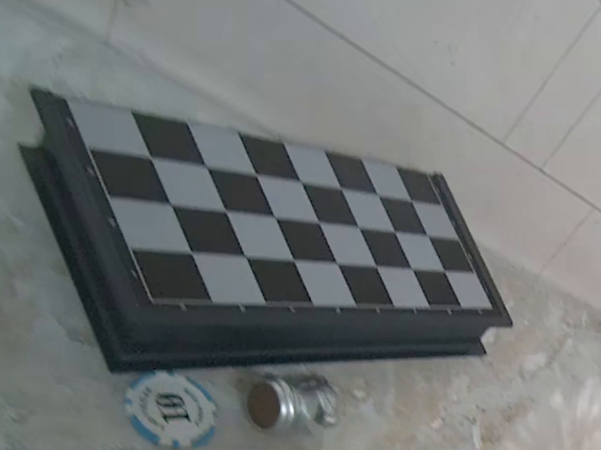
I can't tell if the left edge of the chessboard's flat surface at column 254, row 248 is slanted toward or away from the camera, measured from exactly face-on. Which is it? toward
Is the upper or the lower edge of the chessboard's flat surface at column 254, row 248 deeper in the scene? upper
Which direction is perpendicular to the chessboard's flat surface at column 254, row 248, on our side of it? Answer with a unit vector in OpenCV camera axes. [0.41, -0.63, -0.65]
